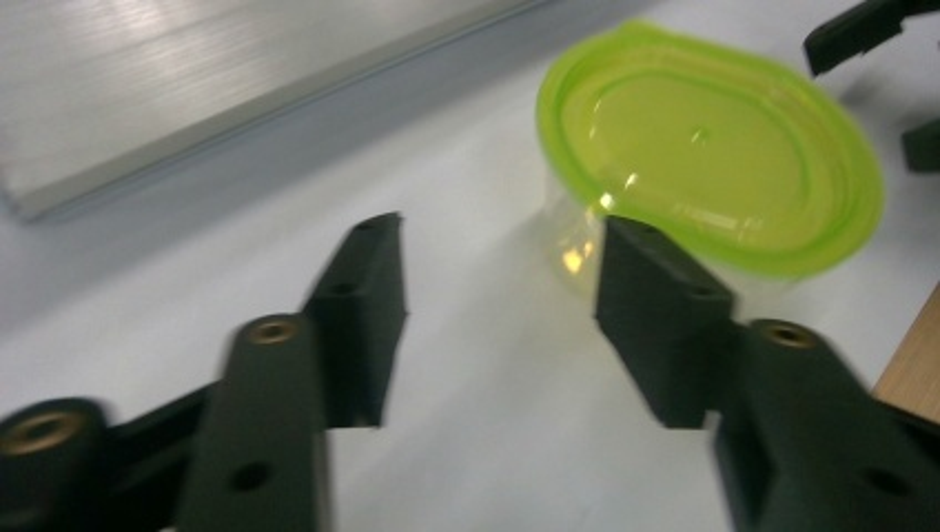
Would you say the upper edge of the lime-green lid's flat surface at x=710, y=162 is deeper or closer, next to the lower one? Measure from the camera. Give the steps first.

Normal (right, down, forward): (0.02, -0.48, -0.87)
Result: Deeper.

